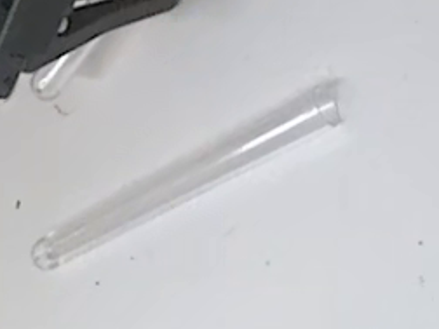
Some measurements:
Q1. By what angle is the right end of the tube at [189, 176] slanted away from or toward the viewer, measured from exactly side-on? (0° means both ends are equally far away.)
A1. Toward by 32 degrees.

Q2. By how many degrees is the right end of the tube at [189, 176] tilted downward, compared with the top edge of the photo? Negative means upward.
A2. -28

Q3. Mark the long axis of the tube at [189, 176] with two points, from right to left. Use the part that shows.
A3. [343, 95] and [32, 259]

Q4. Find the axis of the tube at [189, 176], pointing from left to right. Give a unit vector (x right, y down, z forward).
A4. (0.78, -0.38, -0.50)

